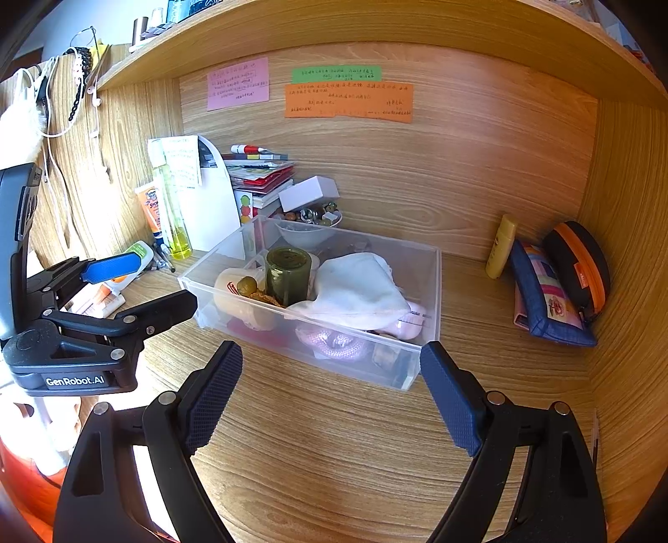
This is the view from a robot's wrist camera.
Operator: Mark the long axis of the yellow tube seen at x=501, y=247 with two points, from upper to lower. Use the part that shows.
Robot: x=511, y=216 and x=490, y=278
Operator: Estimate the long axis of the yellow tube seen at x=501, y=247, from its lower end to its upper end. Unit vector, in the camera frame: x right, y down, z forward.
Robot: (-0.01, -0.81, -0.59)
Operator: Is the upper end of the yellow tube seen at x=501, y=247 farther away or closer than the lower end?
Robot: Closer
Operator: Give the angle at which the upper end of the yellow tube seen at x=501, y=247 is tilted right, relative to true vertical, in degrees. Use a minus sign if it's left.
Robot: 0
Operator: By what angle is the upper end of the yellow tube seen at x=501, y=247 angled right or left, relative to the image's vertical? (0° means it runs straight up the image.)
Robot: 19 deg right
